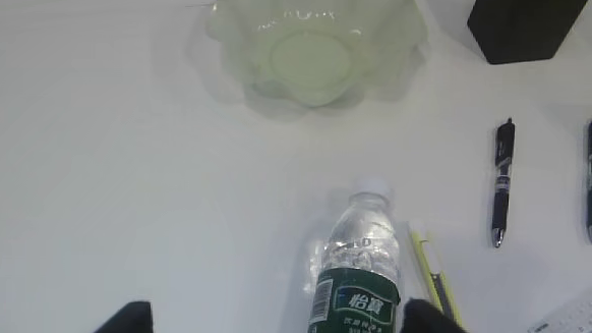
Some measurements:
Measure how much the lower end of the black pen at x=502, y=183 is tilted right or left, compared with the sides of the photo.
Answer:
4 deg left
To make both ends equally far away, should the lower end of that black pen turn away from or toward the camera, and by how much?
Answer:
Turn it 39 deg away from the camera
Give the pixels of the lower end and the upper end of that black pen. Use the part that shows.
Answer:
x=497, y=248 and x=507, y=118
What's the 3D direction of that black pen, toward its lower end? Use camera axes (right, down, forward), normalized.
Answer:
(-0.27, 0.76, -0.59)
